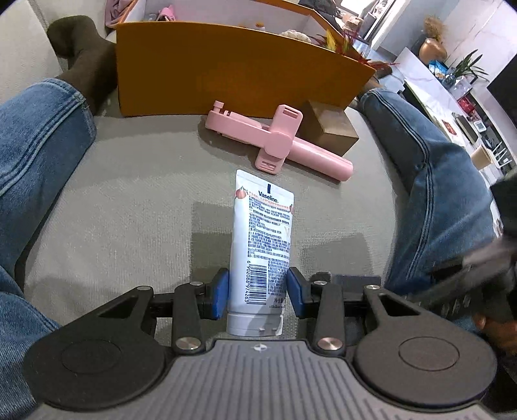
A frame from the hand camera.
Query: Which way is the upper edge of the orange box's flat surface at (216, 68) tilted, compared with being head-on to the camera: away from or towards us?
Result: towards
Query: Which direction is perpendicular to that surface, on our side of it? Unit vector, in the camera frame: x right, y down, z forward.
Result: (0.20, 0.91, -0.35)
